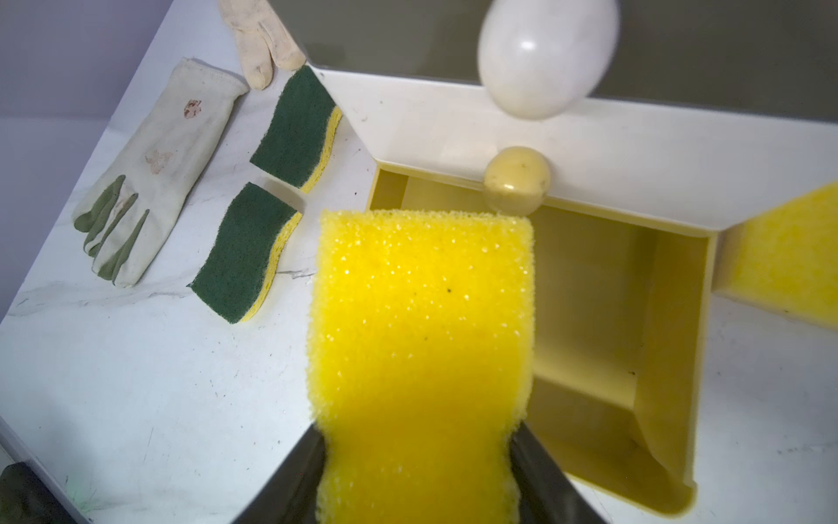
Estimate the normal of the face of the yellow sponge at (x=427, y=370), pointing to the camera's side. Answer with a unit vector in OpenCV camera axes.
[-0.05, -0.27, -0.96]
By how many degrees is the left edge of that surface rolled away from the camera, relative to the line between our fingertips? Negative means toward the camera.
4
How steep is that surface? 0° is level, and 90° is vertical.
11°
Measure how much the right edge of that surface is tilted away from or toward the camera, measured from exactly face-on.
1° toward the camera
